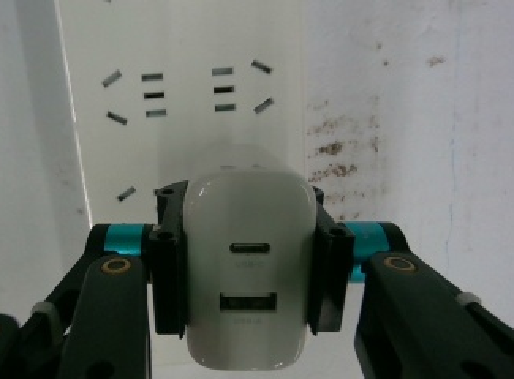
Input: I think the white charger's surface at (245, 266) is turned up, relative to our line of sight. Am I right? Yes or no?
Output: no
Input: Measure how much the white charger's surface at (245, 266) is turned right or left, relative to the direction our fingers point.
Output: left by 1°
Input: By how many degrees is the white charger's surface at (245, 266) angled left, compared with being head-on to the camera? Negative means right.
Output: -7
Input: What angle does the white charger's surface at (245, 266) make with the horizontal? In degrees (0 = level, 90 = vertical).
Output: 4°
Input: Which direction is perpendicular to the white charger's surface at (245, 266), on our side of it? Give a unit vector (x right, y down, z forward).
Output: (0.15, 0.21, -0.97)
